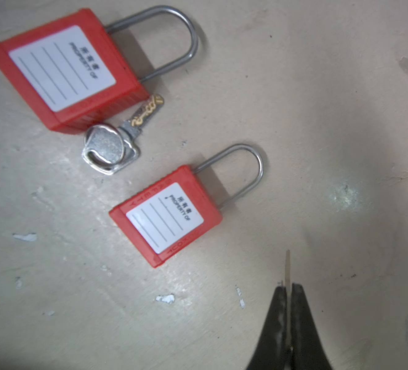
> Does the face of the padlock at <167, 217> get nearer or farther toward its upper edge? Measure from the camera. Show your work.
Normal (right, down, forward): (-0.05, 0.11, -0.99)
Result: nearer
